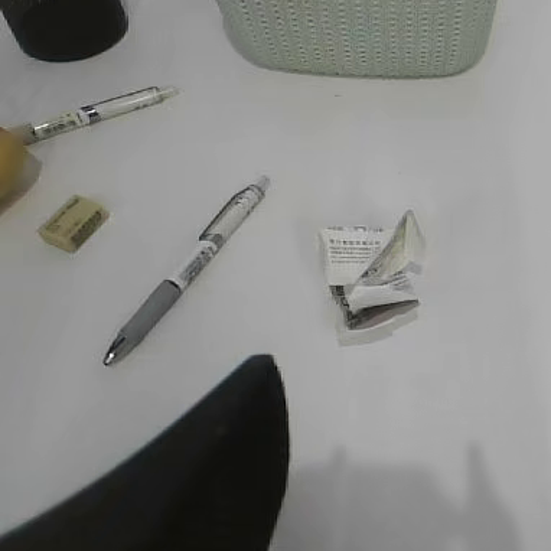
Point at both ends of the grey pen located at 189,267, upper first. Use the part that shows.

265,176 and 107,365

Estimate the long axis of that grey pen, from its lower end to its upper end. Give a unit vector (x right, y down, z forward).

x=0.51, y=-0.73, z=0.45

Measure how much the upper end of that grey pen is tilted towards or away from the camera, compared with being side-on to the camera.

24 degrees away

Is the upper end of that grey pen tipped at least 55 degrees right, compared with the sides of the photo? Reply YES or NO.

NO

